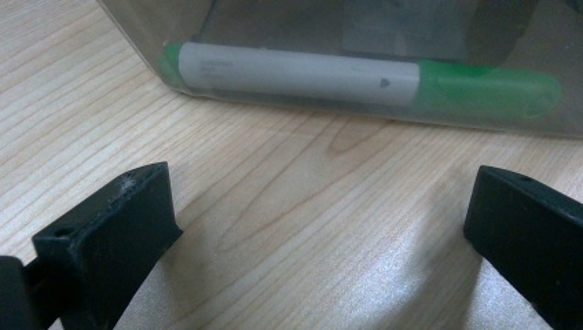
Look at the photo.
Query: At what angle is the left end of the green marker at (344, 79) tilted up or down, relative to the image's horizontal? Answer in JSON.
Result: {"direction": "up", "degrees": 6}
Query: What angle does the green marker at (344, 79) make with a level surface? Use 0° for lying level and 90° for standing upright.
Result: 2 degrees
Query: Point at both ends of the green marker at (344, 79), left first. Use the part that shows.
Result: (162, 61) and (558, 102)
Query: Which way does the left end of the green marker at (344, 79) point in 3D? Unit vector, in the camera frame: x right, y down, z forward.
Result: x=-0.99, y=-0.13, z=0.08
